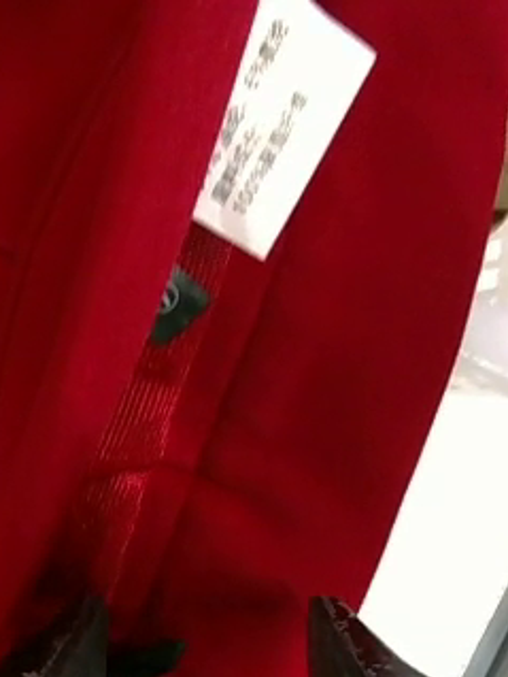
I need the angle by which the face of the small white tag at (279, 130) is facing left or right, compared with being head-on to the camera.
Right by 22 degrees
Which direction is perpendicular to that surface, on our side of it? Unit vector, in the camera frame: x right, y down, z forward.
x=0.34, y=0.28, z=-0.90
